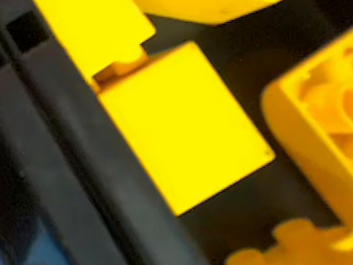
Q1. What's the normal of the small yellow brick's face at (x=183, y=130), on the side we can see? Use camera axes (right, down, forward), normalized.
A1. (0.45, -0.05, -0.89)

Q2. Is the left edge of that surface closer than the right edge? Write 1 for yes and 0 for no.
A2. 1

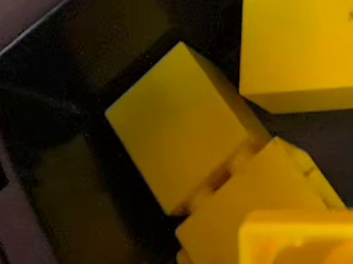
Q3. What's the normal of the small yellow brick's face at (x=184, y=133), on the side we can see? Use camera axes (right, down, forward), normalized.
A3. (-0.44, -0.20, -0.88)

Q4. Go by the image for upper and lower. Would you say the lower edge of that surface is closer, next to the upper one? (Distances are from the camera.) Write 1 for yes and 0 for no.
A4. 1

